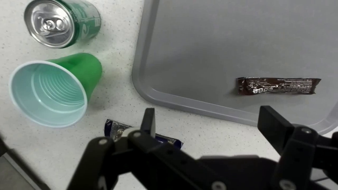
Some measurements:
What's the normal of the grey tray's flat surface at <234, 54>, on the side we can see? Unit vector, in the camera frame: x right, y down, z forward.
[0.00, 0.43, -0.91]
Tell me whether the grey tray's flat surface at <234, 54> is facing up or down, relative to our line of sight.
down
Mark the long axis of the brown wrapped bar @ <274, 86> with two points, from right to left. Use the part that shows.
<321, 86> and <235, 86>
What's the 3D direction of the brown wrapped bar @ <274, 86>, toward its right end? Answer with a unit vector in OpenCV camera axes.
[1.00, 0.01, -0.04]
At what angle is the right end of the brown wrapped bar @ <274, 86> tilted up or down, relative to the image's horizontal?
0 degrees
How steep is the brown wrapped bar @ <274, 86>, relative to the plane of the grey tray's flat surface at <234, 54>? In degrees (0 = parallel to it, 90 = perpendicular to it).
2 degrees
